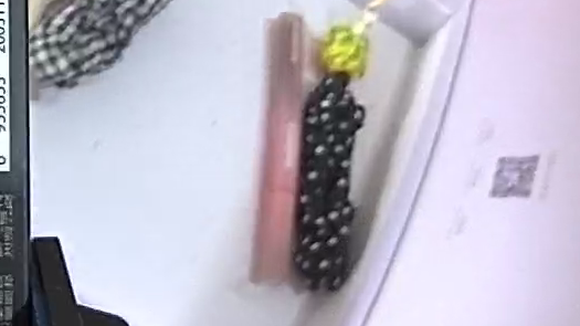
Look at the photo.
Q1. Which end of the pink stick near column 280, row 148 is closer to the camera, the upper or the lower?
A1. the lower end

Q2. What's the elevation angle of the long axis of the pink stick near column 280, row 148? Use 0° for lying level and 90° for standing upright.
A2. 1°

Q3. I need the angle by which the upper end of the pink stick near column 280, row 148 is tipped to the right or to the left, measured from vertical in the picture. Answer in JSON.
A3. {"direction": "right", "degrees": 5}

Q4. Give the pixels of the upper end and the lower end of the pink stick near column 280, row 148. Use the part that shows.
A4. column 287, row 12 and column 265, row 283

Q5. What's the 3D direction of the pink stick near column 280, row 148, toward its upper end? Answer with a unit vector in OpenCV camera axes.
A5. [0.07, -0.93, 0.36]

